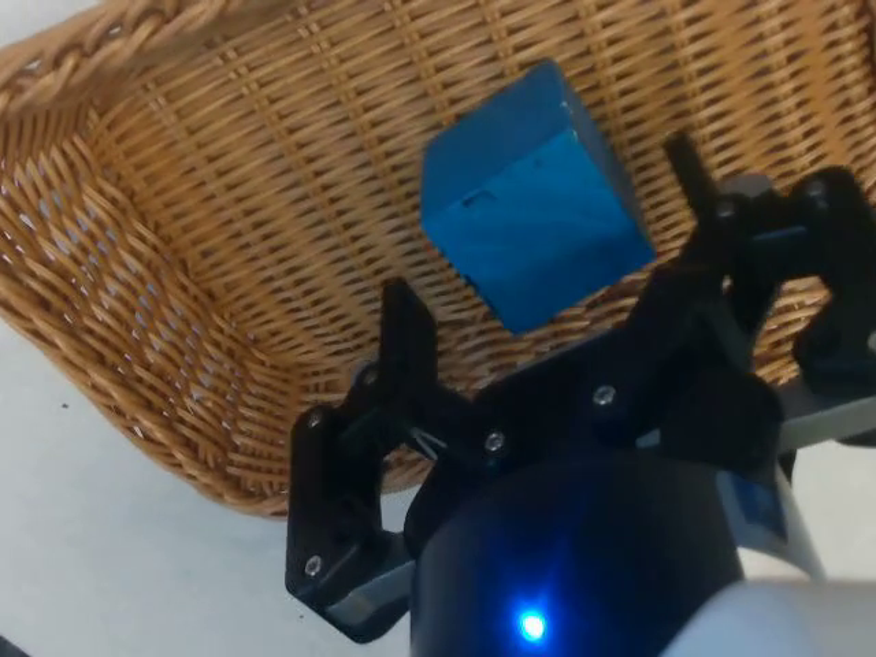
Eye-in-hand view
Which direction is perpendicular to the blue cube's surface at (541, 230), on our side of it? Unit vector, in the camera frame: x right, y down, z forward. x=-0.06, y=0.62, z=-0.78
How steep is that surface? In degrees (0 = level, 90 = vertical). 4°
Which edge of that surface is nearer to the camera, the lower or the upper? The upper edge
